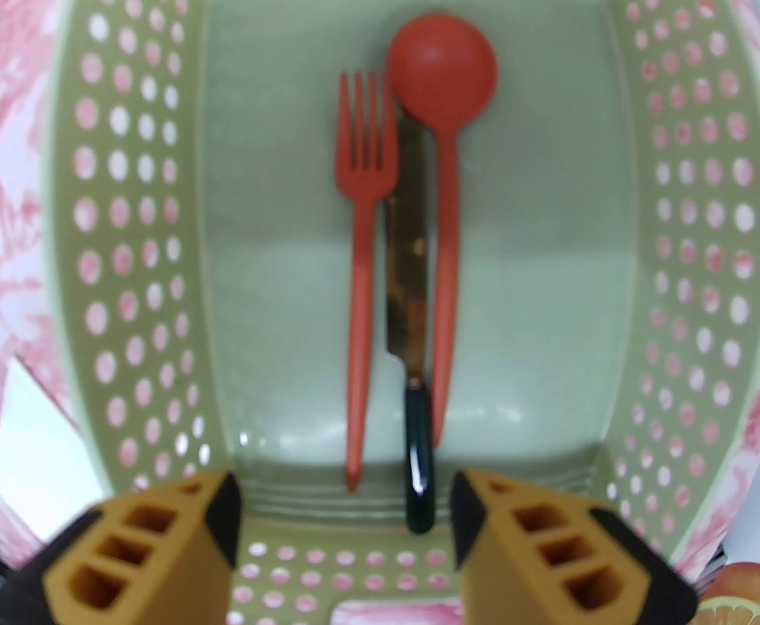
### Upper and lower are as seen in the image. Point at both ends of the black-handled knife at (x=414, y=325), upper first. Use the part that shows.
(x=396, y=114) and (x=418, y=533)

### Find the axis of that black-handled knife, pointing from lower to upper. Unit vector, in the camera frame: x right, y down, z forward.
[-0.07, -0.98, -0.19]

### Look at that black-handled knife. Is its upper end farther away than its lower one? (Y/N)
N

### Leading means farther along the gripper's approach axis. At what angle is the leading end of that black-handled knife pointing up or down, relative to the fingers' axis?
71° up

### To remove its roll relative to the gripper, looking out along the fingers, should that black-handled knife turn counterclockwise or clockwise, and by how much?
turn it 5° clockwise

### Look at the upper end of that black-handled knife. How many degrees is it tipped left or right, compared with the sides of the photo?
3° left

